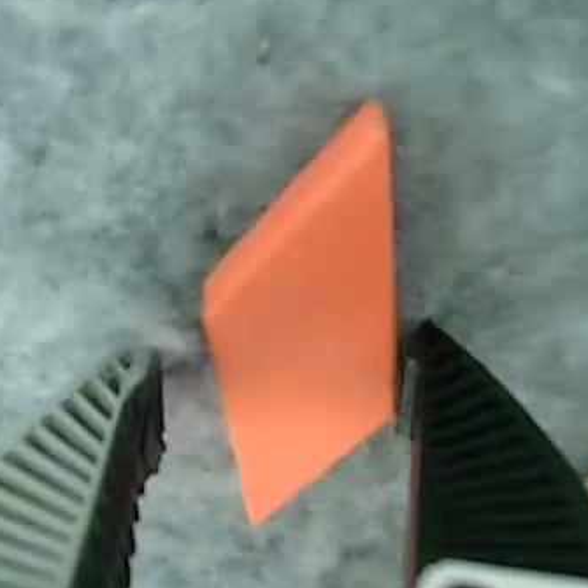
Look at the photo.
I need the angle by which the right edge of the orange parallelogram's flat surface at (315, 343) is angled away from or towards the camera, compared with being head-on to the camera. Away by 3 deg.
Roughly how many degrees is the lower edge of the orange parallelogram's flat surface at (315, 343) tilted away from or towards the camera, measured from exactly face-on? Away by 42 deg.
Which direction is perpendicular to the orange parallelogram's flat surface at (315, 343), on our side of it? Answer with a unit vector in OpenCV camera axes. (0.02, 0.62, -0.79)
